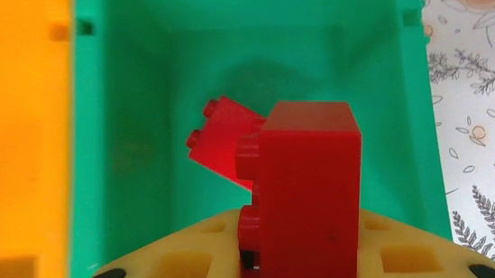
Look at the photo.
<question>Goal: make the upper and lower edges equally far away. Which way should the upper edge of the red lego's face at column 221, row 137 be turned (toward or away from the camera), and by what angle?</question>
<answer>turn it 2° away from the camera</answer>
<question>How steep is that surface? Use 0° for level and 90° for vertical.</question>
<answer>4°</answer>
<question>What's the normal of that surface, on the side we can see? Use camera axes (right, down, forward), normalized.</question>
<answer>[-0.06, 0.05, -1.00]</answer>
